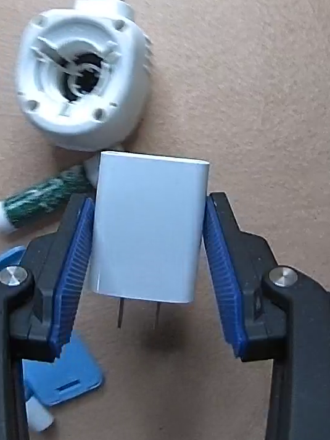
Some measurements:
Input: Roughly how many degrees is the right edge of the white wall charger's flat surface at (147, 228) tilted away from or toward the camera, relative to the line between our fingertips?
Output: 6 deg toward the camera
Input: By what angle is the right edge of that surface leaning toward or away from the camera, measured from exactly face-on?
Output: 6 deg toward the camera
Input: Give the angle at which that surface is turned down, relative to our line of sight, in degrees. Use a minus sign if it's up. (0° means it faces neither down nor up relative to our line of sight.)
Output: 5
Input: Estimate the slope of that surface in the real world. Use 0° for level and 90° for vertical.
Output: 7 deg
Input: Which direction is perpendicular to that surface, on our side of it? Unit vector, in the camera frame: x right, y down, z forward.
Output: [-0.05, 0.07, -1.00]
